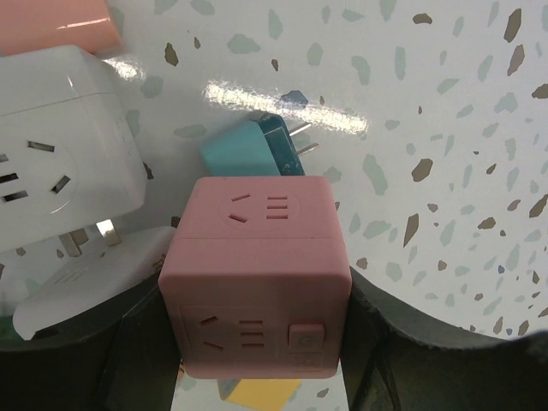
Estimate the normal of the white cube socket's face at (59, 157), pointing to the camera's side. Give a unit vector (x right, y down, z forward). x=0.33, y=0.29, z=-0.90
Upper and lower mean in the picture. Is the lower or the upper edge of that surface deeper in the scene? The lower edge
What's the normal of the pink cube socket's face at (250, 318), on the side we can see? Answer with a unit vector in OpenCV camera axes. x=-0.03, y=0.50, z=-0.86
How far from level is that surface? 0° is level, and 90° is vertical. 23°
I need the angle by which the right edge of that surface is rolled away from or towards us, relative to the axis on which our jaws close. Towards us by 2°
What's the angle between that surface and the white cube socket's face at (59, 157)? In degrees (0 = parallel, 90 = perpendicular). 24°
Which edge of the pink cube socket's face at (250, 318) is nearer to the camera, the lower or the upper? The upper edge
